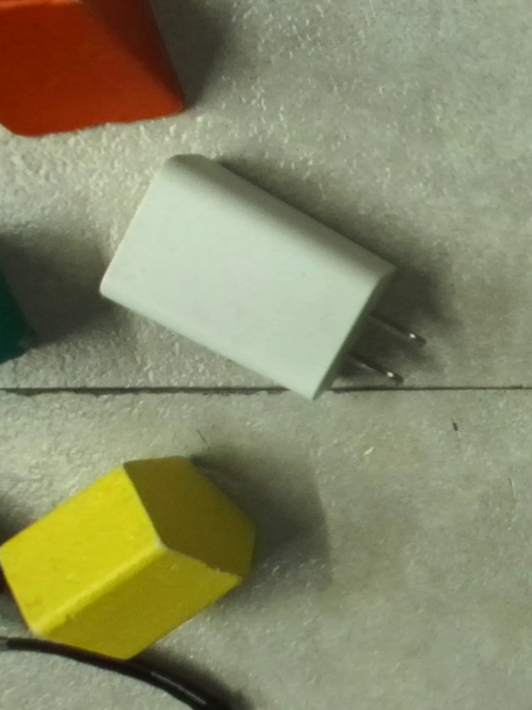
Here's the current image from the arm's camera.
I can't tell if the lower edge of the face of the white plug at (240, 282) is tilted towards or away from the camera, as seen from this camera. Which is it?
away from the camera
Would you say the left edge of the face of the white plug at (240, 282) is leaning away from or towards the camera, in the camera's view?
away from the camera
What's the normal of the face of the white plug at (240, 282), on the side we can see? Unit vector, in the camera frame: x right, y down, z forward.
x=-0.30, y=0.21, z=-0.93
